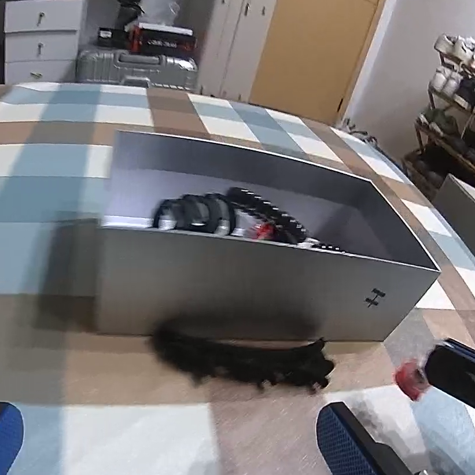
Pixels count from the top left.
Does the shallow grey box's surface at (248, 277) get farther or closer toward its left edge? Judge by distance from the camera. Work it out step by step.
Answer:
Normal (right, down, forward): x=0.21, y=0.62, z=-0.75
Result: closer
